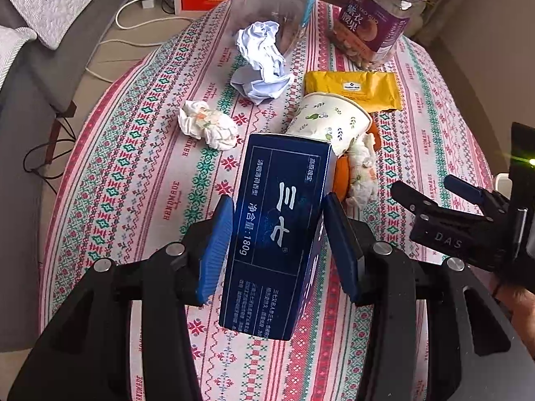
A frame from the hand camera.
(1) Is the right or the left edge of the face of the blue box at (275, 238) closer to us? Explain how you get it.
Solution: Normal (right, down, forward): (-0.19, -0.01, -0.98)
Result: right
